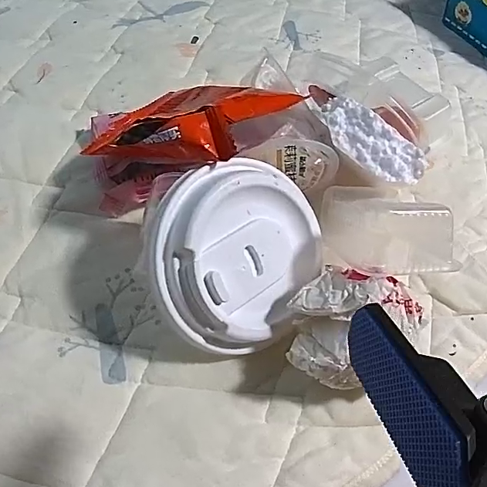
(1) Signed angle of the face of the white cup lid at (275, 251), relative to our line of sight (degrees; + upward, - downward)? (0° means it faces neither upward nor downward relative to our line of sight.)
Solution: -1
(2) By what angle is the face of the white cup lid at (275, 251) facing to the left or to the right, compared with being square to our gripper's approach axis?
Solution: 24 deg to the right
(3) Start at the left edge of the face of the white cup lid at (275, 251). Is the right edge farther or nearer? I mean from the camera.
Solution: farther
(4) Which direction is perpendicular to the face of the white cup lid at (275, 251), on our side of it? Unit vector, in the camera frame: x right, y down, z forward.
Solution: x=0.56, y=0.00, z=-0.83
